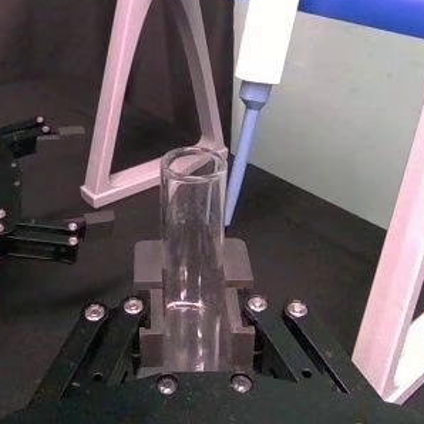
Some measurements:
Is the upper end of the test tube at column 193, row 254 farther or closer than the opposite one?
Closer.
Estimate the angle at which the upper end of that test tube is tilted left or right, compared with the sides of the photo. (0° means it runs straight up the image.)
2° left.
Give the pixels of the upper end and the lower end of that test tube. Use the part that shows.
column 189, row 149 and column 197, row 370
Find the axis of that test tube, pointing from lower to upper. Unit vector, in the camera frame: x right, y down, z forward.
[-0.02, -0.96, -0.28]
